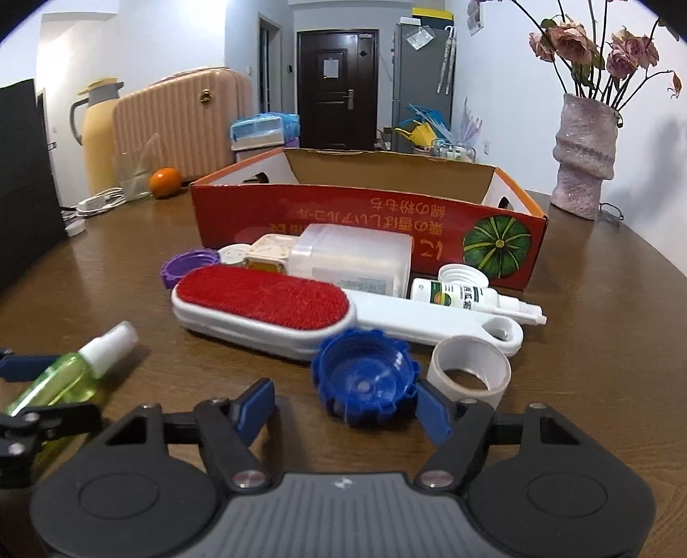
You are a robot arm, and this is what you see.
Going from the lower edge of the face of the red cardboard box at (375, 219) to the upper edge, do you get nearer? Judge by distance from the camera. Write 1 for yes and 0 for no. 1
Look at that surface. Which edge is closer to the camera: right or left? right
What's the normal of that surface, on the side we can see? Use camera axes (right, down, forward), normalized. [-0.24, 0.53, -0.81]
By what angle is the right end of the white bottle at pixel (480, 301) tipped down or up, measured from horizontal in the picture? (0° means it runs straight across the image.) down by 13°
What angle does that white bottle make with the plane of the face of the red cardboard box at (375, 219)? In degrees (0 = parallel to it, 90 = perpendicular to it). 0°
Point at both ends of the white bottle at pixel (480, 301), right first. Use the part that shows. (547, 317) and (411, 286)
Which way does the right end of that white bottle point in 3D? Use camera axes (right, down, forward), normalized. [0.97, 0.19, -0.18]
